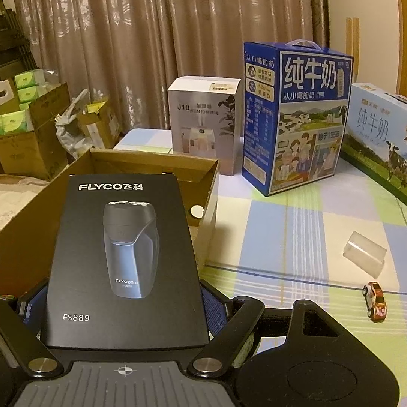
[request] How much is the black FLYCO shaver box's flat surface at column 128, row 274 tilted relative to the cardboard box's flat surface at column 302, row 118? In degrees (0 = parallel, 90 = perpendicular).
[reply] 82 degrees
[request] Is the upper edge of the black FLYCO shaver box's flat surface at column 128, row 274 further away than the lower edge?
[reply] yes
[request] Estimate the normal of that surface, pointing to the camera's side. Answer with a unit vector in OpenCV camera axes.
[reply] x=0.19, y=-0.73, z=-0.65
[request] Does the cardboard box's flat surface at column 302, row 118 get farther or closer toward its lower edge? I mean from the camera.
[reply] farther
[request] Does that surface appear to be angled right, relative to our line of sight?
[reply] yes
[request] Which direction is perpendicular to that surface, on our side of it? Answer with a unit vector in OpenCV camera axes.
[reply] x=0.43, y=0.55, z=-0.71
